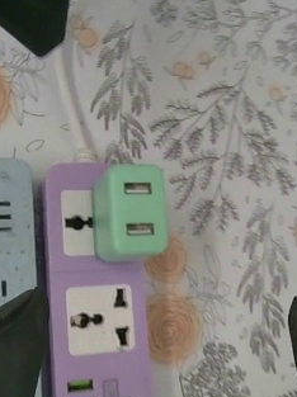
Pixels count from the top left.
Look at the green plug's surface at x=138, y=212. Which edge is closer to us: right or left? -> the left edge
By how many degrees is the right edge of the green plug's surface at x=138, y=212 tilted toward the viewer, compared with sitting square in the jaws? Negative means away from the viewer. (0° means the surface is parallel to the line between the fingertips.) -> -19
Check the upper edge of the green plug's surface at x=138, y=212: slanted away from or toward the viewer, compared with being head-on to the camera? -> away from the viewer
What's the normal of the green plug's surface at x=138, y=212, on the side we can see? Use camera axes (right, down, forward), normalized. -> [0.27, -0.19, -0.94]
